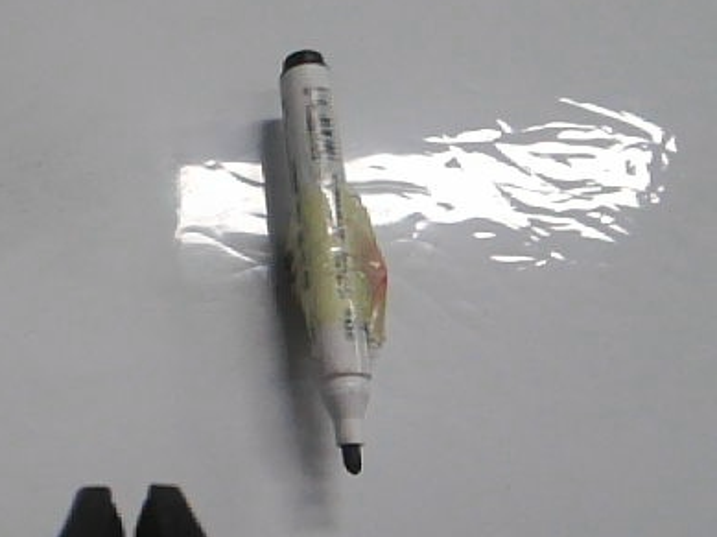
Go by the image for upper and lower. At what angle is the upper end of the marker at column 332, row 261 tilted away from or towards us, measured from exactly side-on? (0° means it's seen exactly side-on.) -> 20° away
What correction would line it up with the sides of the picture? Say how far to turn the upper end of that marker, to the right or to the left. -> Turn it 9° right
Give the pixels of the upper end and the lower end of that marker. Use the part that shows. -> column 300, row 50 and column 365, row 472
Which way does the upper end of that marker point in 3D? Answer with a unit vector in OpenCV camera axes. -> [-0.15, -0.94, 0.31]
